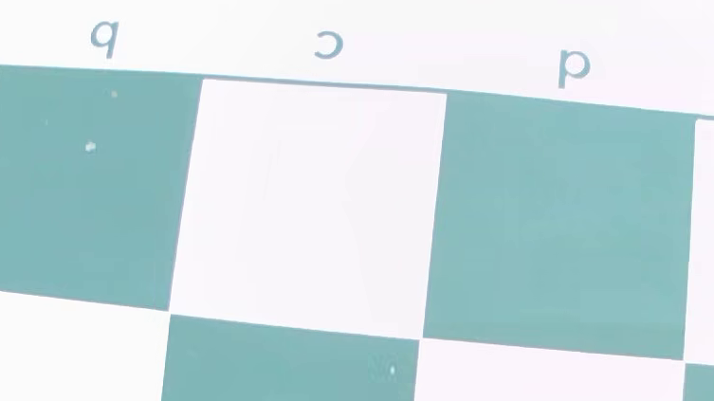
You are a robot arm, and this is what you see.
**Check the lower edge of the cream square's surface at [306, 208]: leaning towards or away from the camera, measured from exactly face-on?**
Towards the camera.

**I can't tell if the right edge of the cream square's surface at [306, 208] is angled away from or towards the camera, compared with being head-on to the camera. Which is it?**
Towards the camera.

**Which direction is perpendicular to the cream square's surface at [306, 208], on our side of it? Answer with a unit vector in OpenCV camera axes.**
(-0.11, -0.24, -0.96)

